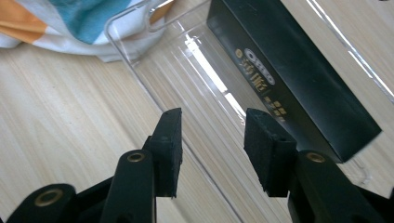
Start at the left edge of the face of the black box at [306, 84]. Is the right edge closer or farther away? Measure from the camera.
Farther away.
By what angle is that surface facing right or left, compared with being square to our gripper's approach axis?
Right by 5°.
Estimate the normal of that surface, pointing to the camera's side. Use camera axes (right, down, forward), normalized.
x=0.09, y=-0.16, z=-0.98
